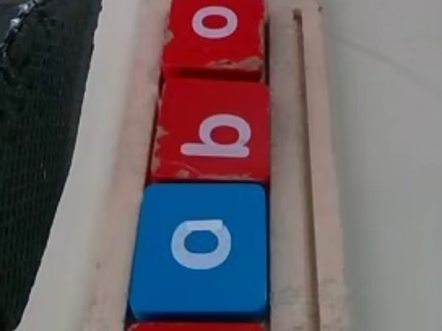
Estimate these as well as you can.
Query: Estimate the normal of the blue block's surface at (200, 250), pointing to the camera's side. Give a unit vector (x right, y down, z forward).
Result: (-0.02, -0.51, -0.86)
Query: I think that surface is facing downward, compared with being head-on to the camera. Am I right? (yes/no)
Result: No
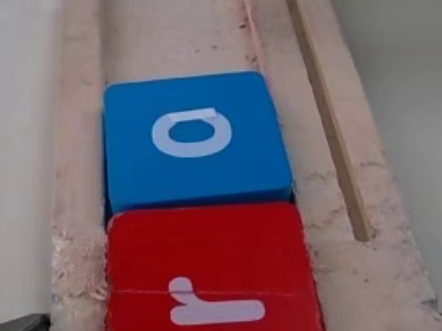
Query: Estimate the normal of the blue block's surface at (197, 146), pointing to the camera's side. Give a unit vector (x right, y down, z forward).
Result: (0.03, -0.73, -0.68)
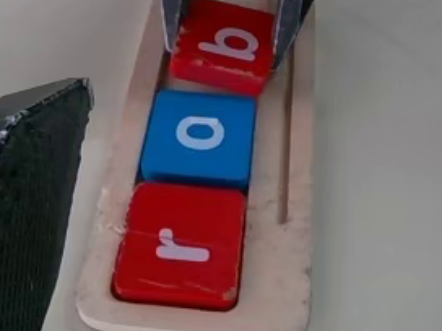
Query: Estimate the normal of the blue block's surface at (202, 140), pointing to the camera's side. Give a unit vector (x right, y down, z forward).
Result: (0.02, -0.55, -0.83)
